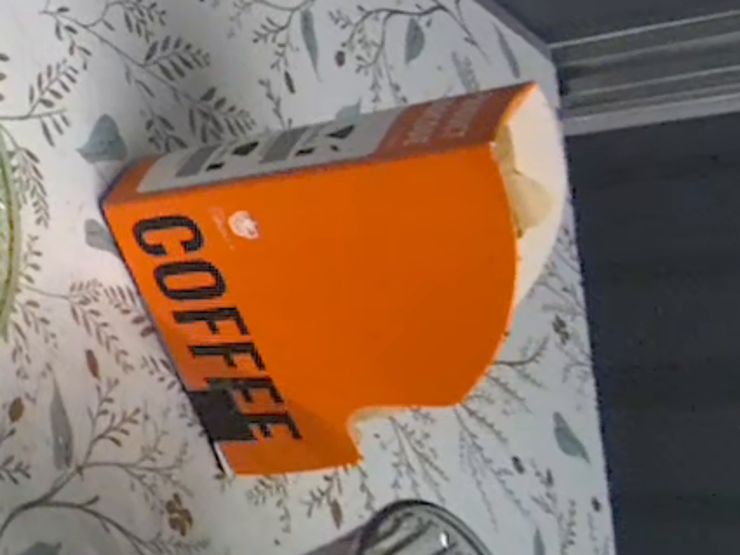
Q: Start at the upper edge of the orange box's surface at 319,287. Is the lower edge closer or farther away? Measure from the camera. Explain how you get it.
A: Normal (right, down, forward): [-0.25, 0.45, -0.86]
Result: Farther away
